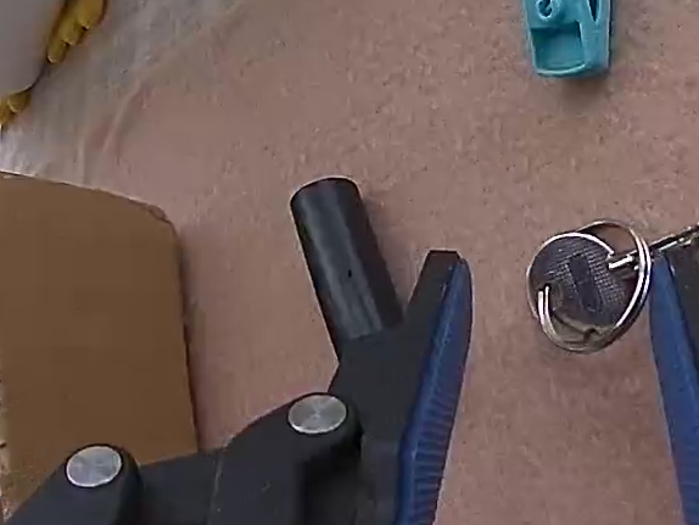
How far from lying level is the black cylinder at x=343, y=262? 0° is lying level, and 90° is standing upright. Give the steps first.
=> Ends: upper x=318, y=179; lower x=370, y=344
Axis, lower to upper (right, down, forward): x=-0.27, y=-0.88, z=0.38
Up: x=-0.73, y=-0.08, z=-0.68
Result: 1 deg.
